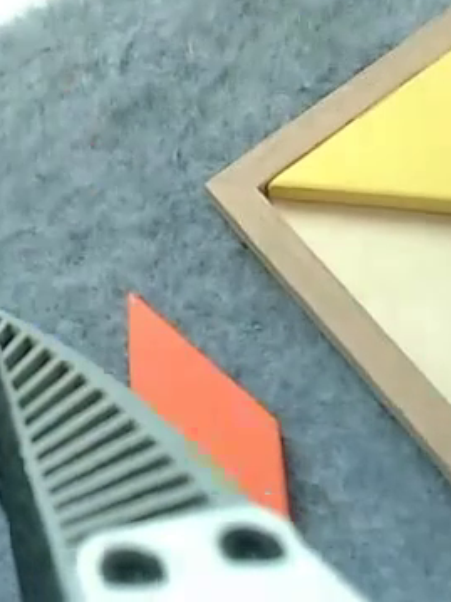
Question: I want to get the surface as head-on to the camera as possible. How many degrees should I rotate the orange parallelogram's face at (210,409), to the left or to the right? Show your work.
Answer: Normal (right, down, forward): (-0.06, -0.24, -0.97)
Result: turn it to the right by 5 degrees

